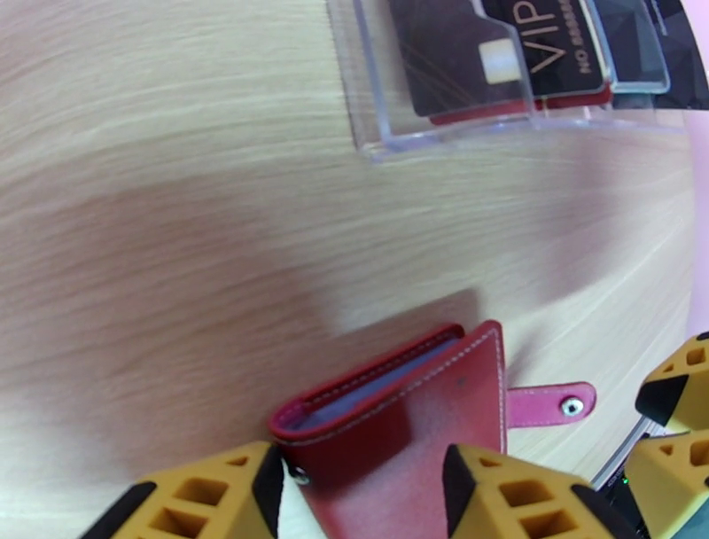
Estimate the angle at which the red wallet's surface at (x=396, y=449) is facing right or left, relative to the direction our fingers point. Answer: 29 deg right
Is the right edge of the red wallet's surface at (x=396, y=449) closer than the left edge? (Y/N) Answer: N
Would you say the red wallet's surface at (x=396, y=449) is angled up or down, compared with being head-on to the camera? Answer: Down
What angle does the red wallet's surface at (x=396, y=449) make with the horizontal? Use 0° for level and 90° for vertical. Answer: 1 deg
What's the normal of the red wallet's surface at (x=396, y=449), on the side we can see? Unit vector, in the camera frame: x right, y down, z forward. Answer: x=0.46, y=0.12, z=-0.88
